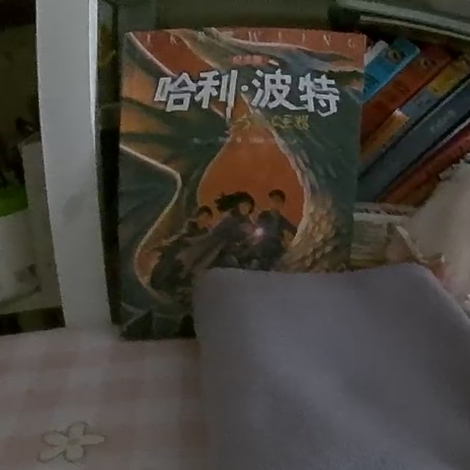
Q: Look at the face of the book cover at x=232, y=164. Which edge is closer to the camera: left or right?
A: right
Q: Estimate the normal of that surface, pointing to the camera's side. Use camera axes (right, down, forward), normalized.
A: (-0.16, 0.04, -0.99)
